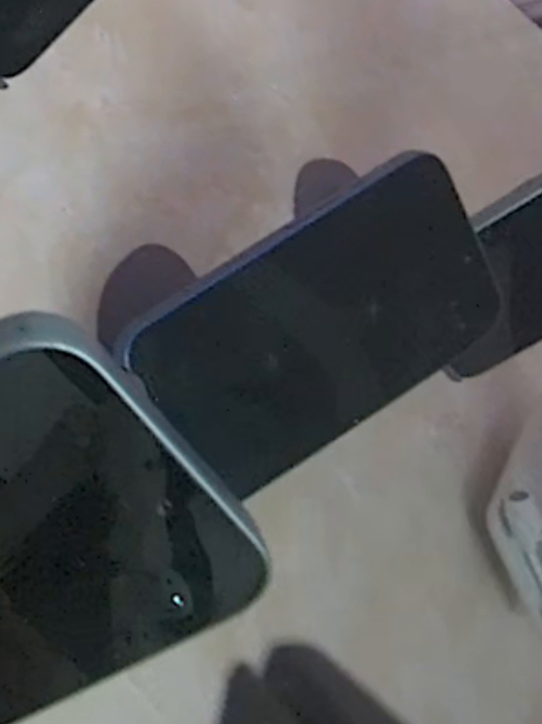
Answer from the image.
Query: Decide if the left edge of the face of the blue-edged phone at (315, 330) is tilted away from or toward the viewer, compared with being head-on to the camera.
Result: toward the viewer
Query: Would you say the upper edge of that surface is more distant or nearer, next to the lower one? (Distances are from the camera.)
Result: nearer
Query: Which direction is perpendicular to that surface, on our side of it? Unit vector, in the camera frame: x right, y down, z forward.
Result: x=0.59, y=0.18, z=-0.79
